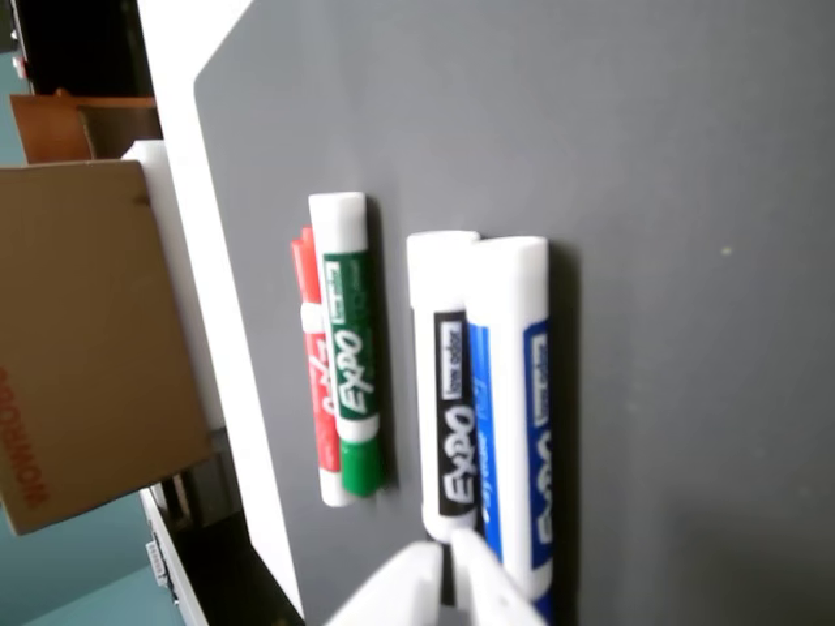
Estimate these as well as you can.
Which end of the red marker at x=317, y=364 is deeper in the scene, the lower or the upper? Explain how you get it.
Ends: lower x=334, y=507; upper x=301, y=227
Axis, upper to lower (right, down, forward): (0.05, 0.96, 0.28)
Result: the lower end
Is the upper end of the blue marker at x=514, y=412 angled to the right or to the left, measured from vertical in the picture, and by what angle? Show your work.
Ends: upper x=504, y=237; lower x=527, y=619
Result: 3 deg to the left
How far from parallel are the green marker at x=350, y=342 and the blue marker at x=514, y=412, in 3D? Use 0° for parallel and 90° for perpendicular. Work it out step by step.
Ends: lower x=365, y=495; upper x=334, y=193
Axis, upper to lower (right, down, forward): (0.05, 0.95, 0.31)
Other ends: upper x=504, y=237; lower x=527, y=619
Other axis, lower to upper: (-0.11, -0.96, -0.26)
Result: 5 deg
